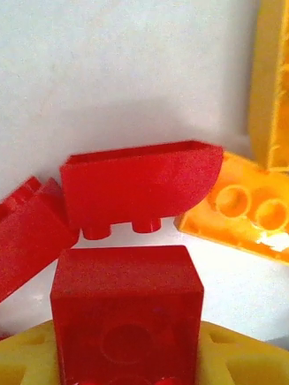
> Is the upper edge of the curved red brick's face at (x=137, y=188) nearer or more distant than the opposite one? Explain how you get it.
Normal (right, down, forward): [0.12, 0.25, -0.96]
Result: Nearer.
